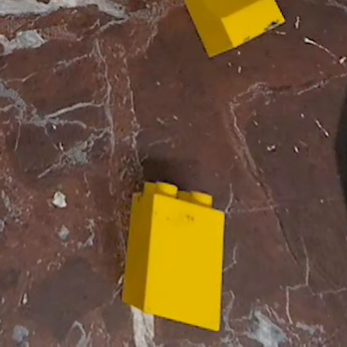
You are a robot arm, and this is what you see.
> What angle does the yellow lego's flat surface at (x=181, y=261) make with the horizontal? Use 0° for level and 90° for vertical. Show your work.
Normal (right, down, forward): (0.34, -0.01, -0.94)
Up: (0.35, -0.03, -0.94)
Result: 1 degree
